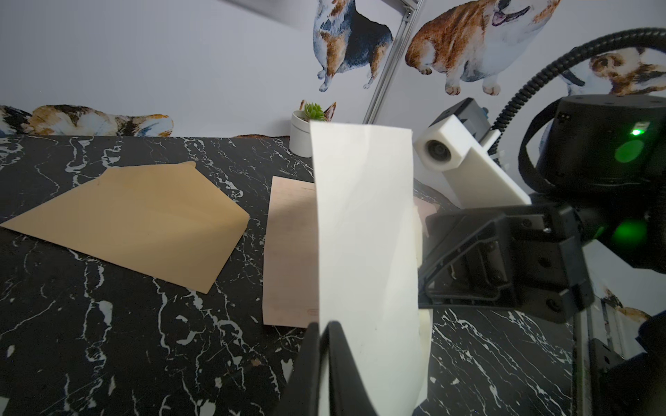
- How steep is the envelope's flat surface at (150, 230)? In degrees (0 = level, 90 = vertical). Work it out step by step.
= Normal (right, down, forward): x=0.33, y=-0.77, z=-0.54
Up: x=0.33, y=-0.78, z=-0.54
Result: 1°
